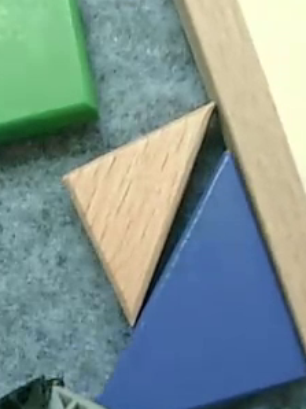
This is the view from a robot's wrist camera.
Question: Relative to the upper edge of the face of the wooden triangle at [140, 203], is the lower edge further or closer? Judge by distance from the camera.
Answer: closer

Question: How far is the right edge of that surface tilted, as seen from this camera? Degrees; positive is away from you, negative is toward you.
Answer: -1

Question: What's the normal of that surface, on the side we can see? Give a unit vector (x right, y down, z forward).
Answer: [0.01, -0.24, -0.97]

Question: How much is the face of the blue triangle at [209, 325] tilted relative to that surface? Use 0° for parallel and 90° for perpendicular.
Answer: 1 degree

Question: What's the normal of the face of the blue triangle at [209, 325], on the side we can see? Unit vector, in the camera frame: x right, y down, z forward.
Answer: [0.02, -0.25, -0.97]

